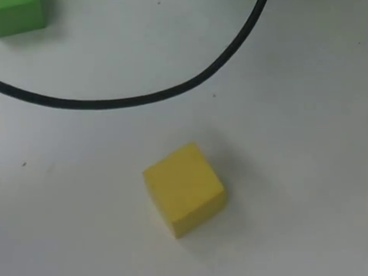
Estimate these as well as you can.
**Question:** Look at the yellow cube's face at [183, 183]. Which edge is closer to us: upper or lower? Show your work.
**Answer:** Normal (right, down, forward): (-0.03, -0.34, -0.94)
Result: lower

